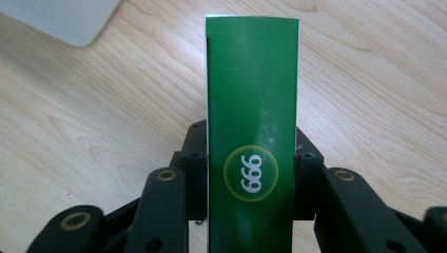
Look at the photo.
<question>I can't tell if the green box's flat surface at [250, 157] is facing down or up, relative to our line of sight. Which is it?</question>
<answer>down</answer>
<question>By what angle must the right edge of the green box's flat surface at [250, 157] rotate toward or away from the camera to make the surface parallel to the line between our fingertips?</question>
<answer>turn it 1° away from the camera</answer>
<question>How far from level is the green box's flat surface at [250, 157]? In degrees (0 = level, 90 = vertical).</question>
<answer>4°</answer>
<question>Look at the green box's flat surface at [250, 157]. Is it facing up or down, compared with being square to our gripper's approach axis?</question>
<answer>up</answer>
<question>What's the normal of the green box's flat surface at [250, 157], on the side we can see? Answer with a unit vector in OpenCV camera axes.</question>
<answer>[-0.01, 0.08, -1.00]</answer>
